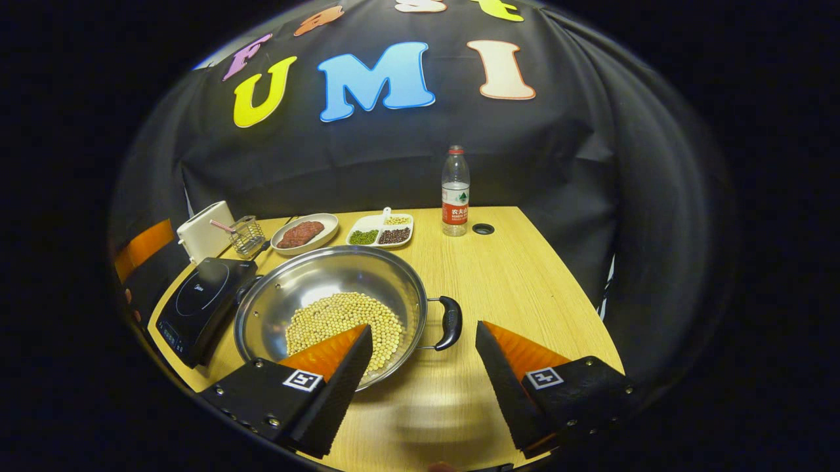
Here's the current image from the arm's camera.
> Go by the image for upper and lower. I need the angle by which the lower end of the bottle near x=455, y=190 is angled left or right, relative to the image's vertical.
left by 1 degree
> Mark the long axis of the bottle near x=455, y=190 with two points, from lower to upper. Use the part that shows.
x=453, y=235 and x=455, y=145
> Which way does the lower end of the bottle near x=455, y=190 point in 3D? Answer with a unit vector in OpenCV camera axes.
(0.01, 0.93, 0.36)
